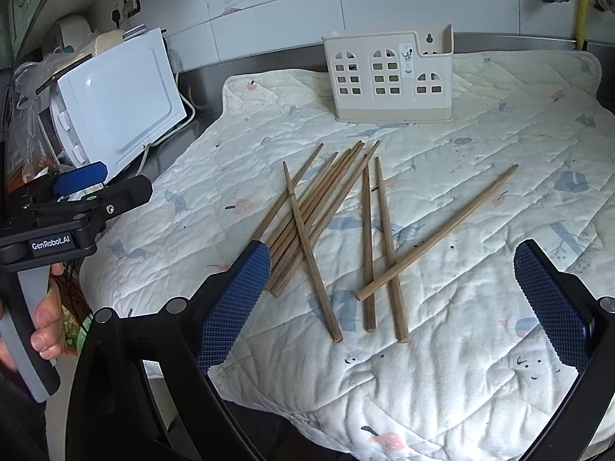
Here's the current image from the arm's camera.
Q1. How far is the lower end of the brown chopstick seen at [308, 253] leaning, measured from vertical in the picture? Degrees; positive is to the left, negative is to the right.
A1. -17

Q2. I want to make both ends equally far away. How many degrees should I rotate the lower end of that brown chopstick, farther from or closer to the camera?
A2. turn it farther from the camera by 45 deg

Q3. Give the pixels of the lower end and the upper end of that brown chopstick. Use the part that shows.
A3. [339, 341] and [284, 162]

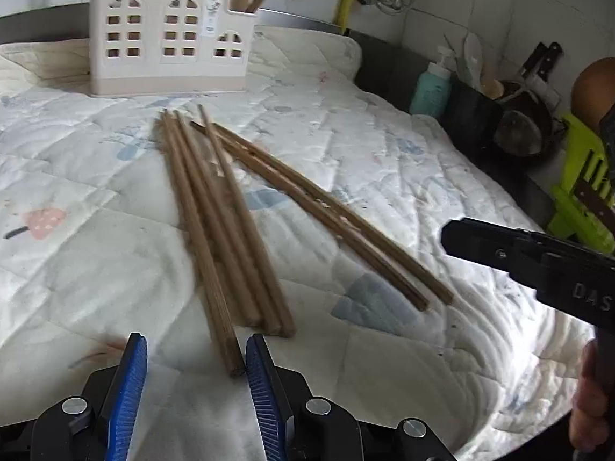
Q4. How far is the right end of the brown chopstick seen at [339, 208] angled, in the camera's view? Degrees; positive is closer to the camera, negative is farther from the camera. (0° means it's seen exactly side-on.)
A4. 23

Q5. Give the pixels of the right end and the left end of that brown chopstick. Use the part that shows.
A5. [452, 302] and [216, 126]

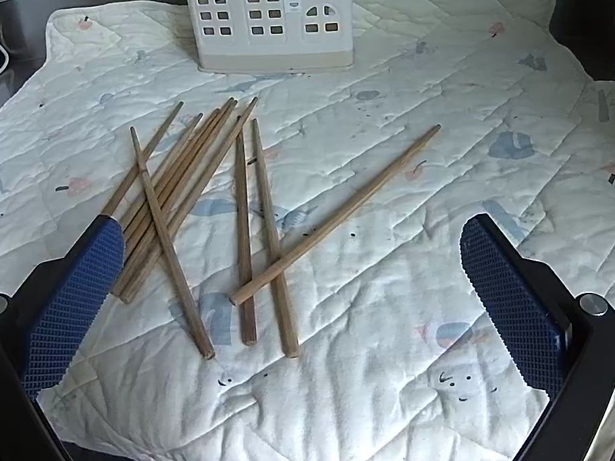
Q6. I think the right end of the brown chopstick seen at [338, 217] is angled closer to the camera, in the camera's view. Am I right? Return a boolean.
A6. false

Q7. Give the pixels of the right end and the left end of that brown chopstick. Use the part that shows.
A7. [438, 124] and [232, 303]

